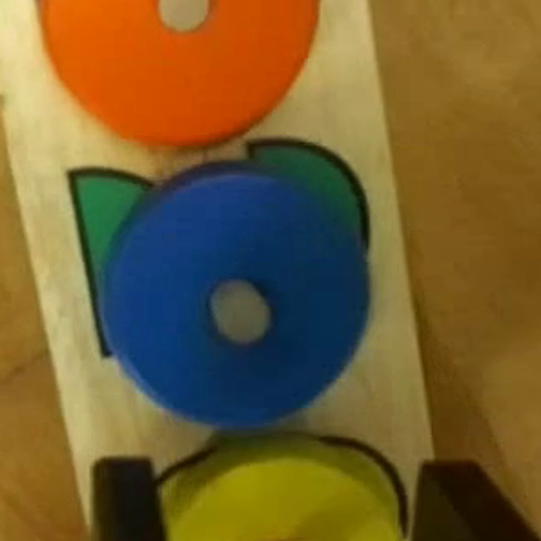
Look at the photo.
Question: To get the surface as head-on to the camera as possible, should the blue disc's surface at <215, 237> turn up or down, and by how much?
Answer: turn it up by 9°

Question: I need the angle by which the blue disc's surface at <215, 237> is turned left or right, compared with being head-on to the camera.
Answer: right by 3°

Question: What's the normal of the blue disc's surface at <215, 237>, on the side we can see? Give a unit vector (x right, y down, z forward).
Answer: [0.09, 0.19, -0.98]

